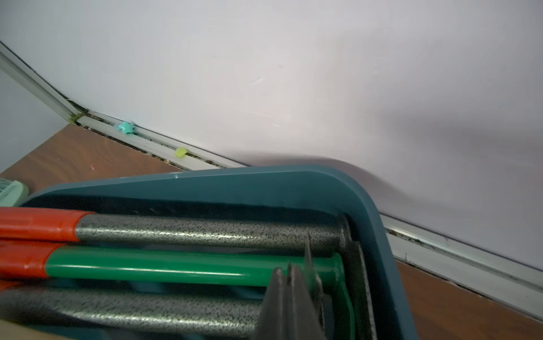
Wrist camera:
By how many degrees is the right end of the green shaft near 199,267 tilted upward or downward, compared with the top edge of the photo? Down by 1°
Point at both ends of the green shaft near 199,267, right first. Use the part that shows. 303,270 and 44,264
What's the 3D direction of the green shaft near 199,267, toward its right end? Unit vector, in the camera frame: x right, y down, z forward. (1.00, 0.03, -0.04)
